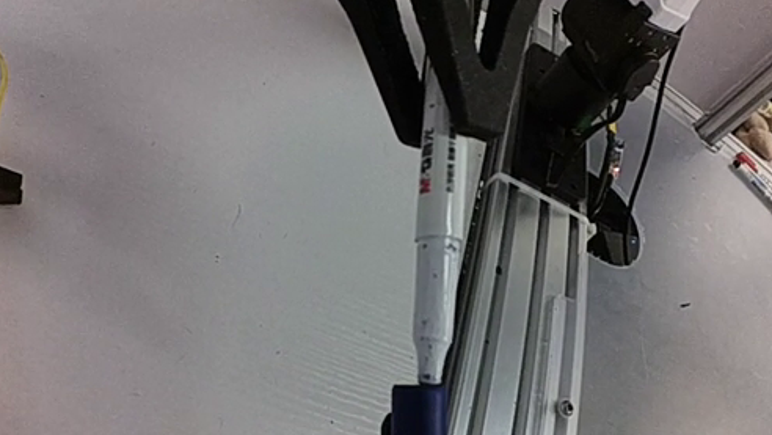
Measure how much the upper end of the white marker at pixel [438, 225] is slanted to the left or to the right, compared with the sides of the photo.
Right by 2 degrees.
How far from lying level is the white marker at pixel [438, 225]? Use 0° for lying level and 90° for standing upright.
19 degrees.
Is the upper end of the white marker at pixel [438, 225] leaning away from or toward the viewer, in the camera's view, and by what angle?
Away by 15 degrees.
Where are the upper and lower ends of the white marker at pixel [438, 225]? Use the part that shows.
[442, 67] and [433, 383]
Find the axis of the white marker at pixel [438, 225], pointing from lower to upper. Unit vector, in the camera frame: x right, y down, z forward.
x=0.05, y=-0.97, z=0.24
